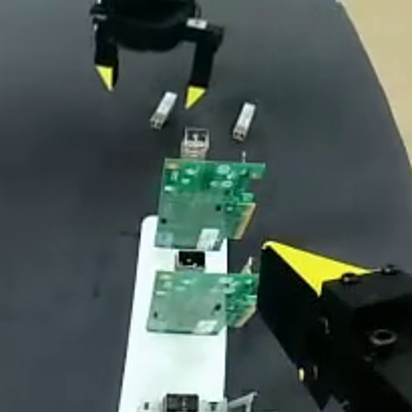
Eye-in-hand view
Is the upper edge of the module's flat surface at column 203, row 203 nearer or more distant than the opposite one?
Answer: Nearer
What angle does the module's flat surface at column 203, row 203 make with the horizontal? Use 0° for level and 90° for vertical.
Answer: 90°
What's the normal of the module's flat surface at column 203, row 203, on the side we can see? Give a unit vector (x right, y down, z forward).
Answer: [0.00, 0.85, -0.52]
